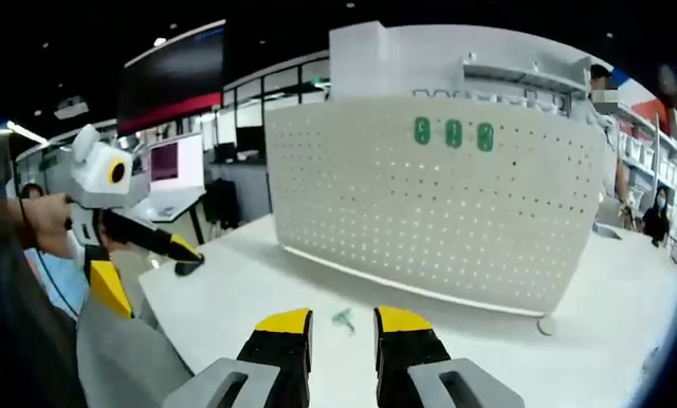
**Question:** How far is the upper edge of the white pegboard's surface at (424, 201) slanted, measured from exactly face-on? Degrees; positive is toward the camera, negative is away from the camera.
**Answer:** 16

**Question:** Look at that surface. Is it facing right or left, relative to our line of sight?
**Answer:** Left

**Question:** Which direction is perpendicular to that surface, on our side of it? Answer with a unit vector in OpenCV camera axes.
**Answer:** (-0.53, 0.29, -0.80)

